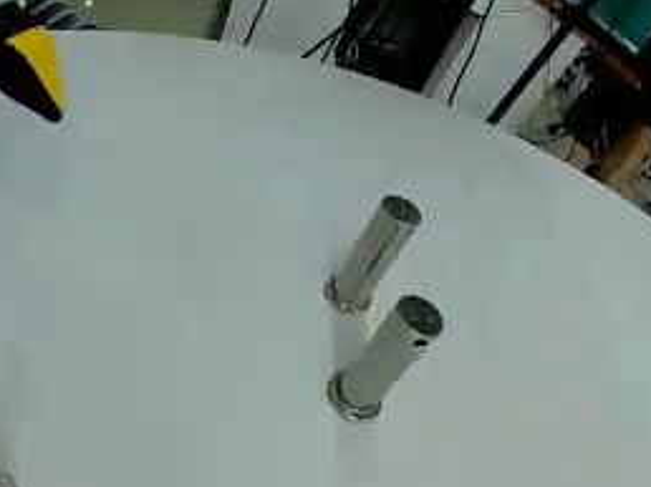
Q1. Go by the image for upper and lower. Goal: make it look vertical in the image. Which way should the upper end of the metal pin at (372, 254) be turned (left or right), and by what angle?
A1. Turn it left by 33°.

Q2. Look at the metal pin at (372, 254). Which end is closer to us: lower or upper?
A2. Upper.

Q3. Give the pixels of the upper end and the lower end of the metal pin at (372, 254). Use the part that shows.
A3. (408, 200) and (337, 308)

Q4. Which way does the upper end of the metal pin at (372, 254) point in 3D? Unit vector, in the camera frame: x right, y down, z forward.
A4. [0.36, -0.70, -0.62]

